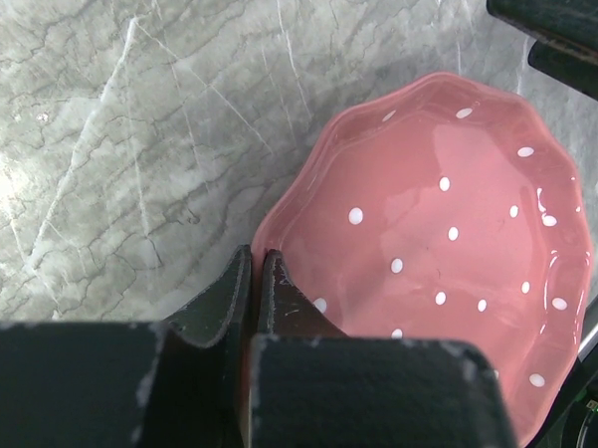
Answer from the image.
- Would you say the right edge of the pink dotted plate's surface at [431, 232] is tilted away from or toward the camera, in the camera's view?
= away
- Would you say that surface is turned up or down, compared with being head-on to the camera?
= down
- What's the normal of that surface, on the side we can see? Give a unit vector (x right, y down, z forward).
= (0.43, 0.15, -0.89)
